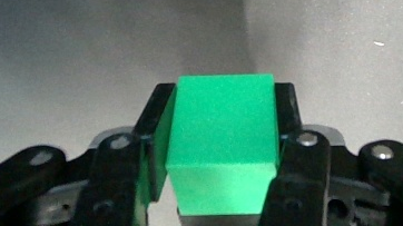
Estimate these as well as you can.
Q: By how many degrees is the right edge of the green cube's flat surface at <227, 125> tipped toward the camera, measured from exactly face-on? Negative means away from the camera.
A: 4
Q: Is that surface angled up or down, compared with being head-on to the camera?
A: Up.
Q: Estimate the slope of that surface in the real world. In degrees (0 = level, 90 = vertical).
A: 89°.
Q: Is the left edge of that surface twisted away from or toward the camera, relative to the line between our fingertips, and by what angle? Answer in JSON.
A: {"direction": "none", "degrees": 0}
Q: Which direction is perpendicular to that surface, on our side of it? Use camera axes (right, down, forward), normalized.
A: (-0.10, -0.54, -0.84)
